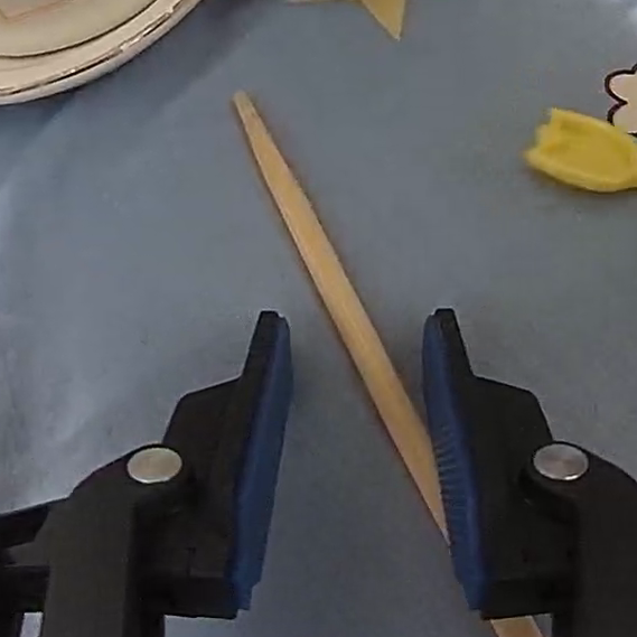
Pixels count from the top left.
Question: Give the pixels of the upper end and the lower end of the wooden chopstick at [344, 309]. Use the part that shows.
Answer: [238, 92] and [453, 523]

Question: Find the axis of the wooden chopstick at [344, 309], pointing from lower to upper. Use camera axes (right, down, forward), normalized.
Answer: (-0.38, -0.82, 0.42)

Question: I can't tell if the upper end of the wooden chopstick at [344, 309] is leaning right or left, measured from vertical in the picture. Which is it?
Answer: Left

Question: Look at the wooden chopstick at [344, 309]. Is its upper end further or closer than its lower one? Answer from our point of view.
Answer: Further

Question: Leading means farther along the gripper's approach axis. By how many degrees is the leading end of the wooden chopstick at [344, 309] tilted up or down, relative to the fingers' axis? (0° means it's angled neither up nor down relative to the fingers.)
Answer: Up by 36 degrees

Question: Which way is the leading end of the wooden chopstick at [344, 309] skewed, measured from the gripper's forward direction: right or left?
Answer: Left

